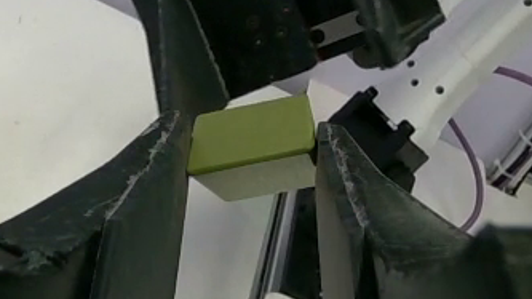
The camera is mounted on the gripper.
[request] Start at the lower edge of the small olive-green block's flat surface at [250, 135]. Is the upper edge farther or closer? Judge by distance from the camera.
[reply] Farther
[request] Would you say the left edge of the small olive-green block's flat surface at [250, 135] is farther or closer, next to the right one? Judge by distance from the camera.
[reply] Farther
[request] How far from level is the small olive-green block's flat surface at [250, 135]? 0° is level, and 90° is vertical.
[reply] 36°
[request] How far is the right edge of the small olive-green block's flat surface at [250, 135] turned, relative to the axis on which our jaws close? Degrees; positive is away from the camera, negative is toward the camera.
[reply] -9
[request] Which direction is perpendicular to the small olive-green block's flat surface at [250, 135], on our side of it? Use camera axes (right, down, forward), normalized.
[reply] [-0.17, -0.67, -0.73]
